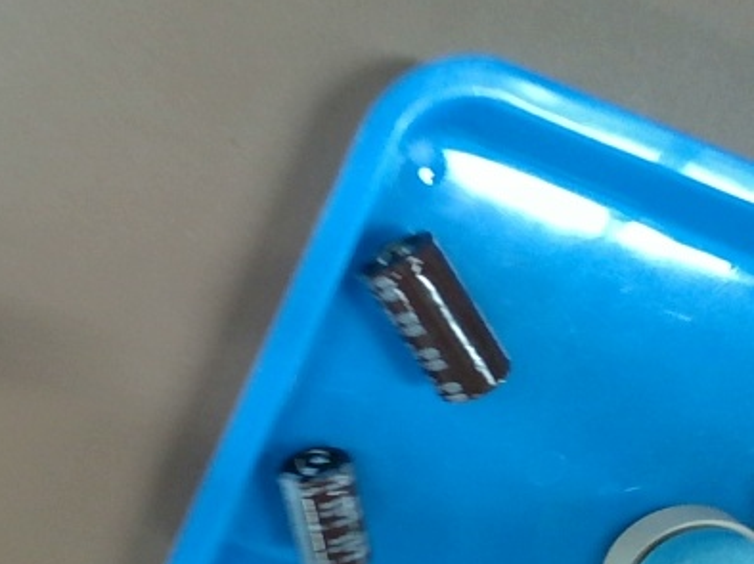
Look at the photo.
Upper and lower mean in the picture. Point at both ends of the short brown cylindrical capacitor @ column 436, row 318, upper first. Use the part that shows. column 389, row 245 and column 485, row 393
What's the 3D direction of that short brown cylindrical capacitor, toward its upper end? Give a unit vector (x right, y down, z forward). x=-0.52, y=-0.81, z=-0.27
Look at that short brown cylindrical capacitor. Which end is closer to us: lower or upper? The upper end
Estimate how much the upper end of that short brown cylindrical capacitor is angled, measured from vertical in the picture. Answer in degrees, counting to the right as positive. -33
